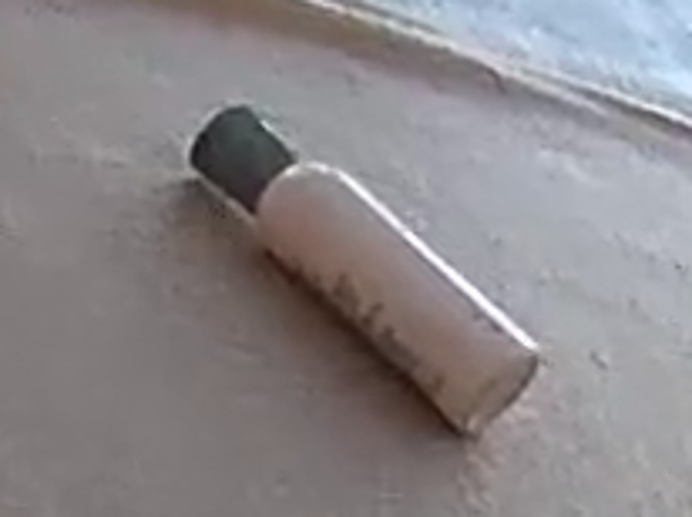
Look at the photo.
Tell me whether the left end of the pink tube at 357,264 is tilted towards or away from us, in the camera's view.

away from us

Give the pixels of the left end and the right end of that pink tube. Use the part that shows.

199,128 and 511,405

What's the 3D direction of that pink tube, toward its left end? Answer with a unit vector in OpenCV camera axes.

[-0.69, -0.62, 0.37]

